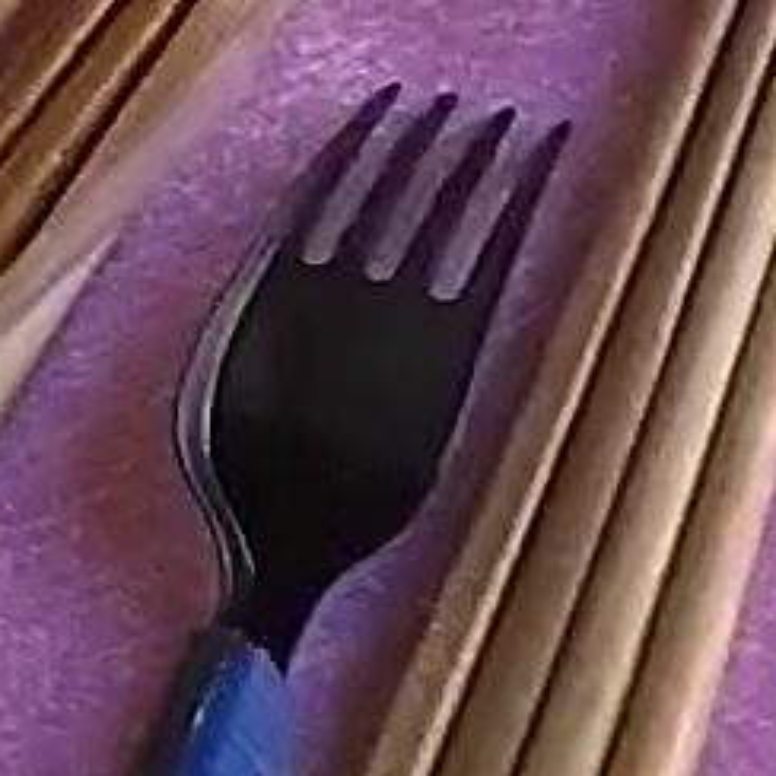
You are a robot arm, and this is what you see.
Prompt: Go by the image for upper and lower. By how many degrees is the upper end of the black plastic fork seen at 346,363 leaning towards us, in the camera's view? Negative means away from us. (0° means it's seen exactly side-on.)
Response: -18

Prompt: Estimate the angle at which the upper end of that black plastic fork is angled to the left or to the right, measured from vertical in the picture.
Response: 22 degrees to the right

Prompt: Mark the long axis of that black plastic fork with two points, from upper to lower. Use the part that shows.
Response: 464,80 and 231,646

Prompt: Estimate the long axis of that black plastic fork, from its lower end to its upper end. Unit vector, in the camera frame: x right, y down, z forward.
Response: x=0.36, y=-0.88, z=0.30

